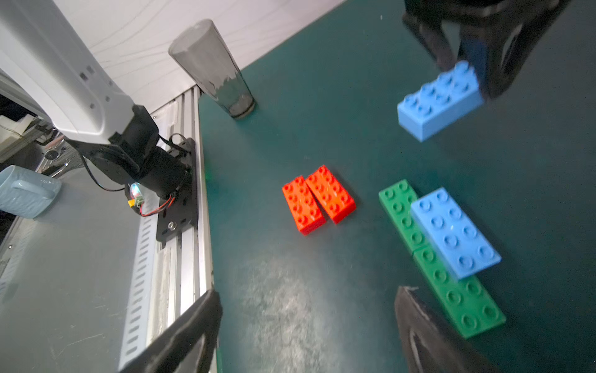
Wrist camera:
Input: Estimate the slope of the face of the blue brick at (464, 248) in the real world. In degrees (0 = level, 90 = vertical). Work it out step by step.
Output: Normal (right, down, forward): [-0.33, -0.51, -0.79]
Up: [-0.33, -0.50, -0.80]
Result: 1 deg
